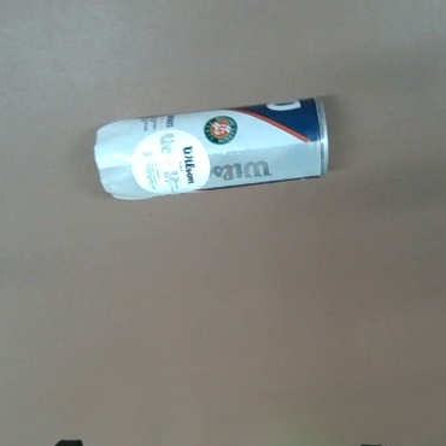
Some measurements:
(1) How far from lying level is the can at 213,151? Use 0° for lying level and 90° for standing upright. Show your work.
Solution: Ends: right 327,134; left 97,169
Axis, left to right (right, down, forward): (0.99, -0.15, -0.07)
Up: (-0.02, 0.32, -0.95)
Result: 0 degrees
